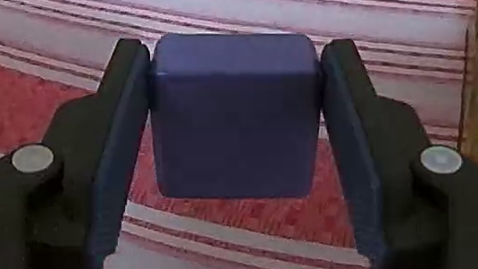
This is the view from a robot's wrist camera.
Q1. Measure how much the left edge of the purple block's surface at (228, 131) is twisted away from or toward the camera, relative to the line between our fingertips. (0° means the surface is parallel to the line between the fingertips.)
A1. 0 deg

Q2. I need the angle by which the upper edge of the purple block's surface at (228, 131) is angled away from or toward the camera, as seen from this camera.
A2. toward the camera by 40 deg

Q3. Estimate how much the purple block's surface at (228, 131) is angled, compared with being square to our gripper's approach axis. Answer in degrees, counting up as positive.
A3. -2

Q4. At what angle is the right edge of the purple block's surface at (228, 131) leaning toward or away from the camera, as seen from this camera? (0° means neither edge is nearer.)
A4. 0 deg

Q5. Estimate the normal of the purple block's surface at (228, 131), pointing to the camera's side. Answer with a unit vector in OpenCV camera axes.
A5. (0.02, 0.65, -0.76)

